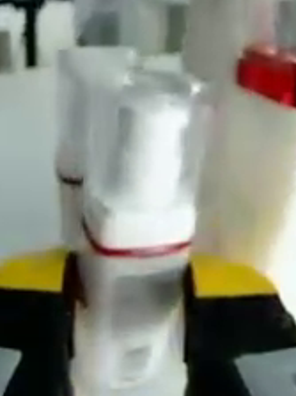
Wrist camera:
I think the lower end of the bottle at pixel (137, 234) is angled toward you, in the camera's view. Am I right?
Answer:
no
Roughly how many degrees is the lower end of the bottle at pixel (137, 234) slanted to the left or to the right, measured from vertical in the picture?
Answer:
to the left by 5°
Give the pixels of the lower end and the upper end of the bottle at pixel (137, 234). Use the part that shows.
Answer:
(120, 394) and (151, 70)
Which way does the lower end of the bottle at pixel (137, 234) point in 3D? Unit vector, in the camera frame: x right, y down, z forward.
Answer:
x=-0.08, y=0.87, z=0.49
